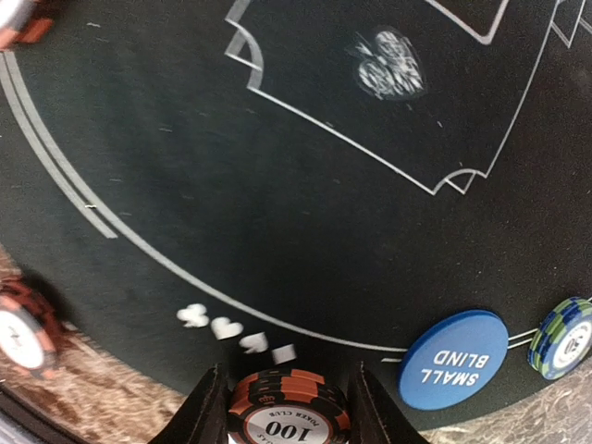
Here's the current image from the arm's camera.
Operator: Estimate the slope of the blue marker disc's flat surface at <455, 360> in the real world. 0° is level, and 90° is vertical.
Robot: 1 degree
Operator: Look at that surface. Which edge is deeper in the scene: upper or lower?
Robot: lower
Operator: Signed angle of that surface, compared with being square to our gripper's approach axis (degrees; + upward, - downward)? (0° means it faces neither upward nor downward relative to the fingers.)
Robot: 10
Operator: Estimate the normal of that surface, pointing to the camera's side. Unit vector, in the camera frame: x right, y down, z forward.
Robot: [0.04, 0.27, -0.96]
